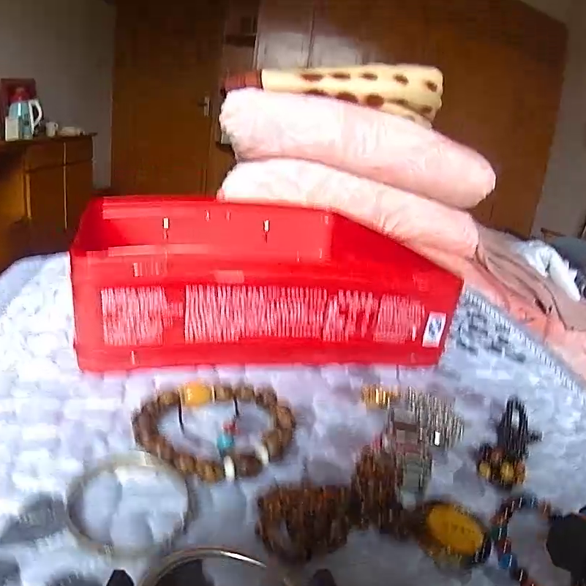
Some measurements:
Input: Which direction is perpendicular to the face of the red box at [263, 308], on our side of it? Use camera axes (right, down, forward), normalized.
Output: (0.34, 0.35, -0.88)
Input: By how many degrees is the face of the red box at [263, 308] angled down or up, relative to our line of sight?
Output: down by 23 degrees
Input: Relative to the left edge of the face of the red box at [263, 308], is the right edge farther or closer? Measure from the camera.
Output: farther
